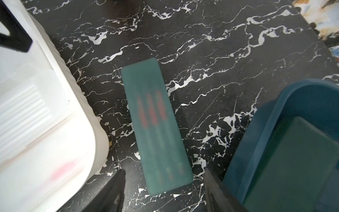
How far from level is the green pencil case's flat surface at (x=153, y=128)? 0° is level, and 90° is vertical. 1°.
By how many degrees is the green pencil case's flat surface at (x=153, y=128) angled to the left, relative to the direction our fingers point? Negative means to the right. 2
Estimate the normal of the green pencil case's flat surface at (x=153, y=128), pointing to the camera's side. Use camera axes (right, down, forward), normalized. [0.01, -0.22, -0.98]
